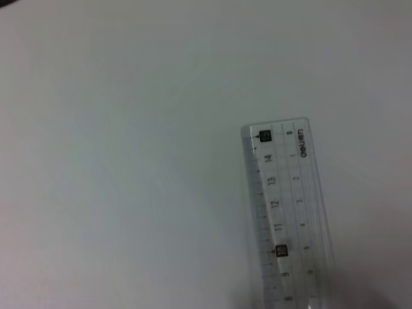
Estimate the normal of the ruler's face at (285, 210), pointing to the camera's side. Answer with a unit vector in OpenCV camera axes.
[-0.03, 0.02, -1.00]
